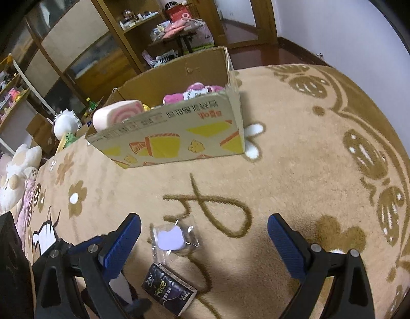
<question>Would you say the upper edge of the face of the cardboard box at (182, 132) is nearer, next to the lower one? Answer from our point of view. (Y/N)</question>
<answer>Y</answer>
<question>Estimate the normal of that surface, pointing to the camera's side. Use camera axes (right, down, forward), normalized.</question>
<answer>x=-0.06, y=0.86, z=-0.51</answer>
